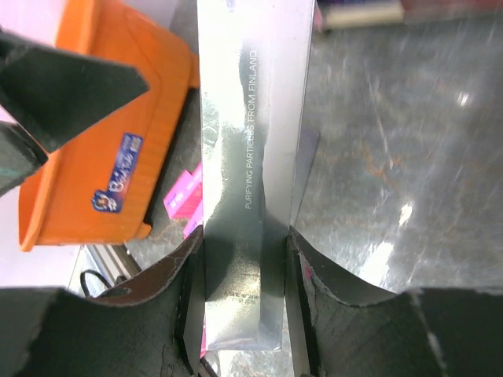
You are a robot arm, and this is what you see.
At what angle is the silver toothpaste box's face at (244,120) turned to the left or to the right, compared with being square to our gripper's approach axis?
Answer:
1 deg left
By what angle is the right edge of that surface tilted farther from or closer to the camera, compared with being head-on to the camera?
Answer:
2 deg closer
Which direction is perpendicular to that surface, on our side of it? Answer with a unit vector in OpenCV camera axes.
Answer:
[0.00, 0.34, -0.94]
